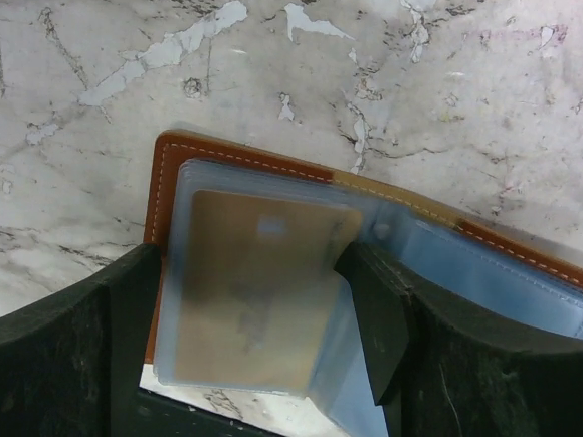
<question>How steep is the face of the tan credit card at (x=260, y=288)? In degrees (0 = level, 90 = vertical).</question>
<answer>8°</answer>
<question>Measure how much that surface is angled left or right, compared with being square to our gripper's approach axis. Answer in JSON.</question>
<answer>{"direction": "left", "degrees": 1}</answer>
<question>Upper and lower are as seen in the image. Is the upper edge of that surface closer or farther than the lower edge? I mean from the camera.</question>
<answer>closer</answer>
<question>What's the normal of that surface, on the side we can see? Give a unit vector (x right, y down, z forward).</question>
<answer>(0.03, 0.45, -0.89)</answer>
